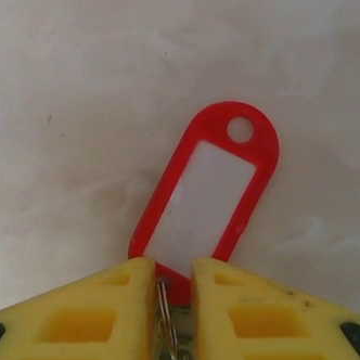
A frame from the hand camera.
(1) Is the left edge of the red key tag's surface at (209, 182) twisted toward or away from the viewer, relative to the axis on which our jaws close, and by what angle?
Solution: Away from the viewer by 4°.
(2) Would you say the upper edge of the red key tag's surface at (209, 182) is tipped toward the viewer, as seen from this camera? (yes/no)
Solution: Yes.
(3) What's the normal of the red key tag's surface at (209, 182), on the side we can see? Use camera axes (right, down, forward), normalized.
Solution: [-0.04, 0.16, -0.99]
